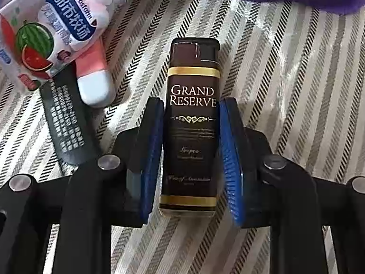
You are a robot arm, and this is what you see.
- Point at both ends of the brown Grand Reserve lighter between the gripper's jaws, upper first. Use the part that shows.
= (193,37) and (189,215)
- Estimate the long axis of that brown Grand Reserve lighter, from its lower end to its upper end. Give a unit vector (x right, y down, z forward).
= [0.03, -0.99, 0.14]
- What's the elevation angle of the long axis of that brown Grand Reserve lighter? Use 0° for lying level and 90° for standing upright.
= 1 degree
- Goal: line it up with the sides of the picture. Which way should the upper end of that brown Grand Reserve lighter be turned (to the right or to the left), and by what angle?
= turn it left by 1 degree
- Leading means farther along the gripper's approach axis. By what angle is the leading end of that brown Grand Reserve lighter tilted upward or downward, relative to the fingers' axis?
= up by 47 degrees
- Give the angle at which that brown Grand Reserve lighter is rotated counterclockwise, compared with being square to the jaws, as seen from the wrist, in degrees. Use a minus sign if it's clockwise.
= -1
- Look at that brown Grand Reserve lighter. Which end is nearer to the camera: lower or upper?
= lower
